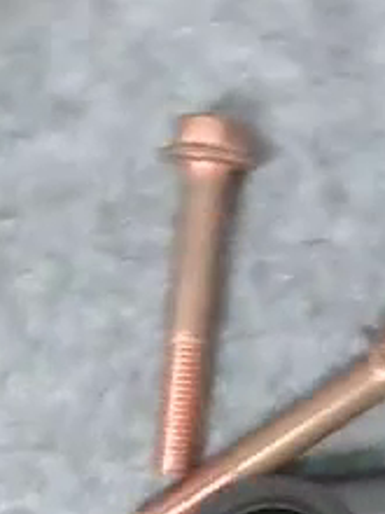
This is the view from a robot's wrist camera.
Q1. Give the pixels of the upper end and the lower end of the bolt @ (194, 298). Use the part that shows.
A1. (216, 114) and (172, 477)

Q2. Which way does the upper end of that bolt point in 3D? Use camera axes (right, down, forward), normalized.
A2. (0.13, -0.99, 0.03)

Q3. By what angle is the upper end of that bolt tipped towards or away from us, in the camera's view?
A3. 0 degrees.

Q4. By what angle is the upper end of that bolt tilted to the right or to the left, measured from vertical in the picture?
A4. Right by 7 degrees.

